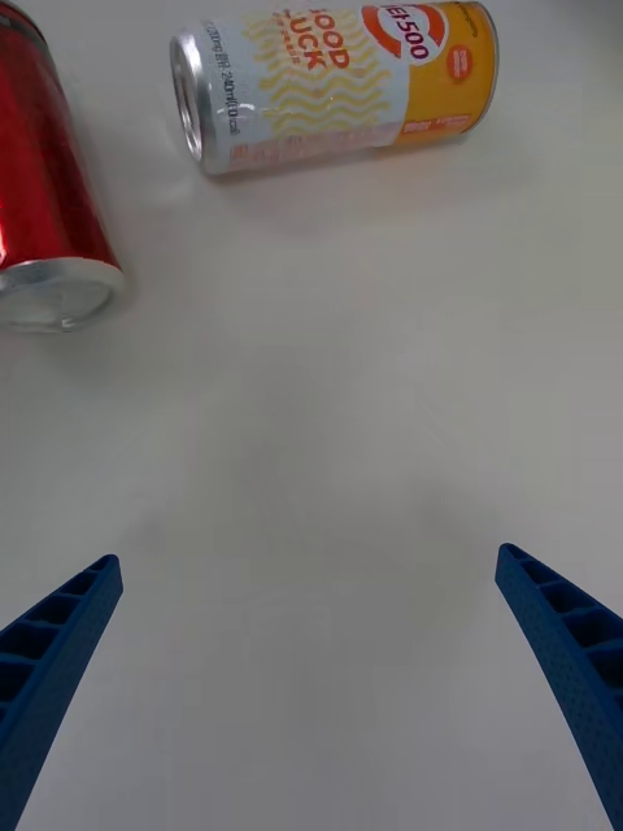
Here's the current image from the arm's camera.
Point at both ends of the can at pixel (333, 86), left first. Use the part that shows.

(178, 105) and (497, 66)

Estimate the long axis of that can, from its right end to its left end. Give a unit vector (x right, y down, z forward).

x=-0.92, y=0.28, z=-0.27

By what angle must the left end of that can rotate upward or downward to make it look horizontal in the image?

Turn it upward by 7 degrees.

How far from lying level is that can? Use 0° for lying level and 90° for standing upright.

0 degrees.

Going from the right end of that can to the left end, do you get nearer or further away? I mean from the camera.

Nearer.

